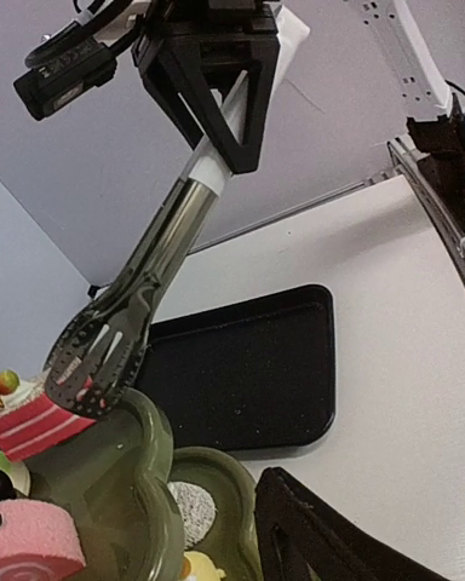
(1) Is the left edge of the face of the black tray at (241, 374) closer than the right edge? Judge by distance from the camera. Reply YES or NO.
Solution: NO
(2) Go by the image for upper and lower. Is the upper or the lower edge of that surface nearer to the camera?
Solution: the lower edge
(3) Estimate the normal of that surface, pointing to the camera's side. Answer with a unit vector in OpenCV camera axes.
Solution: (-0.44, -0.68, -0.59)
